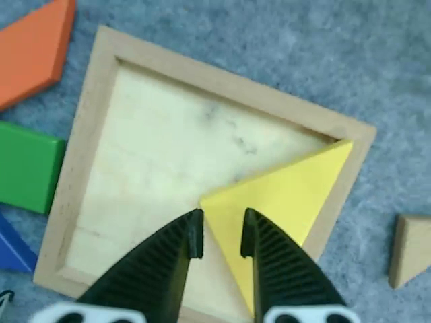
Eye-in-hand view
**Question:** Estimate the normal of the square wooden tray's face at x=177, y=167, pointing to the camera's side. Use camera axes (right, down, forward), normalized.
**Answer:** (-0.09, 0.19, -0.98)

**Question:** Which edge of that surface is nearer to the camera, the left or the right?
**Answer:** the right edge

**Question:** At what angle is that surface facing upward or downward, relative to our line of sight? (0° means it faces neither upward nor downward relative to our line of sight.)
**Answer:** downward by 12°

